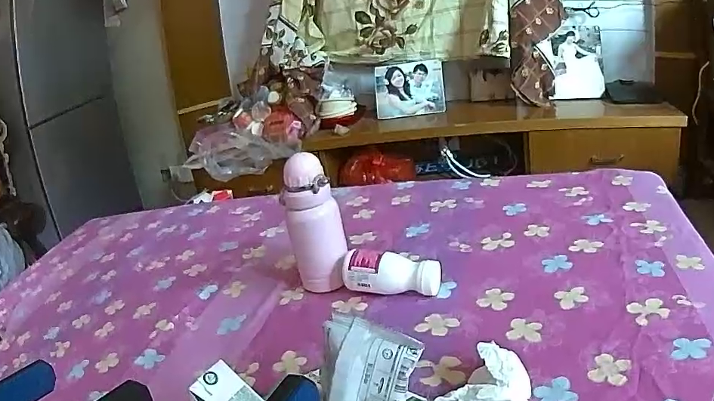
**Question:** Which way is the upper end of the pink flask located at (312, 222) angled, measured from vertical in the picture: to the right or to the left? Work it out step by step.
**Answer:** Ends: upper (299, 152); lower (328, 291)
Result: Left.

